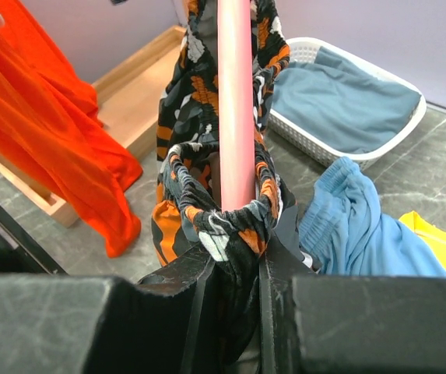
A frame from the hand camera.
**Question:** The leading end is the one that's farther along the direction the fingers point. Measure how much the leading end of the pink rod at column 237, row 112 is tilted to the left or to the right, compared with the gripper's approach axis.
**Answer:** 2 deg left

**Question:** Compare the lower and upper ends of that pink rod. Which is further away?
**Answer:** upper

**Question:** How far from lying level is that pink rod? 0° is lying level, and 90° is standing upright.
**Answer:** 27 deg

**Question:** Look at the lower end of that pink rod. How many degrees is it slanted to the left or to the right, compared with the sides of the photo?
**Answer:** 2 deg right

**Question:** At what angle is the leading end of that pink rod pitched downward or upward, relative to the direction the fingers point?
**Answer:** 34 deg up

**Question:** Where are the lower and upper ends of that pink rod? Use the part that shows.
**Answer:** column 239, row 209 and column 234, row 0

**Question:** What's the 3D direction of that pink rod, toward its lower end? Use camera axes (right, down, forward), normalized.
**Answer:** (0.02, 1.00, -0.10)

